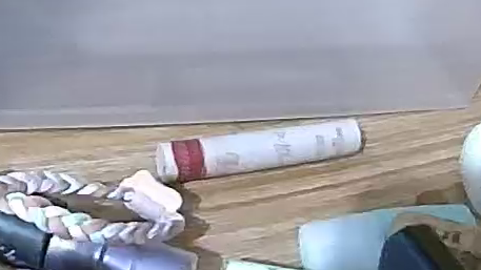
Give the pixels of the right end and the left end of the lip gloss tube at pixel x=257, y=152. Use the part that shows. x=362, y=135 and x=151, y=167
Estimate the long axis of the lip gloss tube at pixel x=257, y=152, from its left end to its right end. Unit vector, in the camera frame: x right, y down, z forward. x=0.92, y=-0.12, z=0.37
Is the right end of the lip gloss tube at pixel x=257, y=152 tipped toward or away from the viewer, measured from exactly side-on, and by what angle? 23° away from the viewer
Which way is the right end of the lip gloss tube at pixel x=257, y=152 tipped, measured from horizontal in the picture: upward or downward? upward
